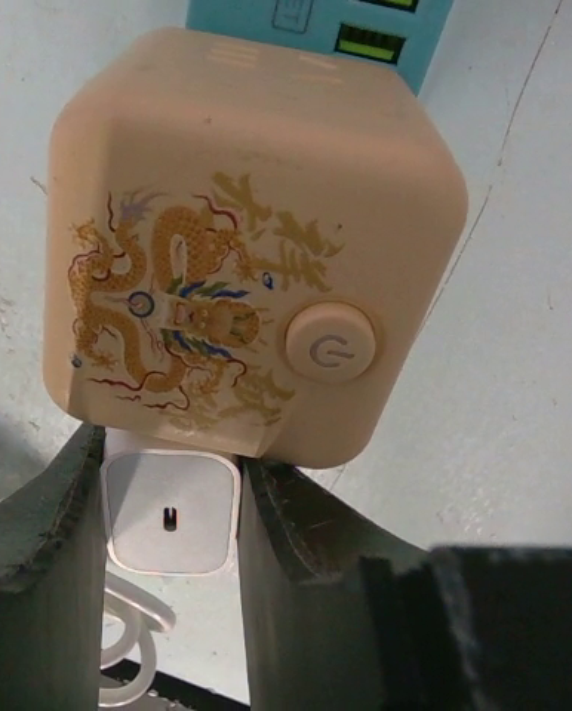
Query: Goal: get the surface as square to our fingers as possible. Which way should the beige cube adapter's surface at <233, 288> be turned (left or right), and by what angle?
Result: Turn it right by 7 deg.
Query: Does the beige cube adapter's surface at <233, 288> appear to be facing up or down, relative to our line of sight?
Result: Down.
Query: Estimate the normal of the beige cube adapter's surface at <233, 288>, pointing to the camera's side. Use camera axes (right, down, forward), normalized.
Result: (0.03, 0.56, -0.83)
